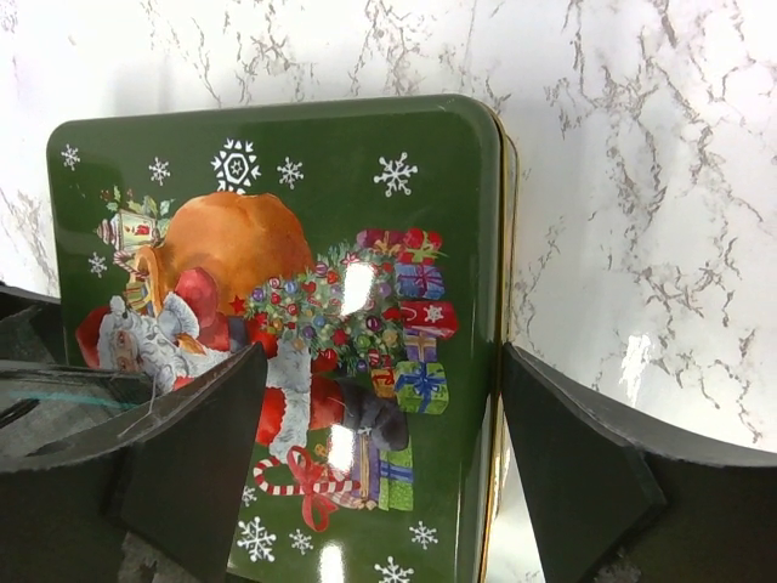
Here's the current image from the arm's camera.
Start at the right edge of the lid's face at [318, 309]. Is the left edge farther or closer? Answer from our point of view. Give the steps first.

Normal (right, down, forward): x=-0.31, y=0.13, z=-0.94
Result: Farther

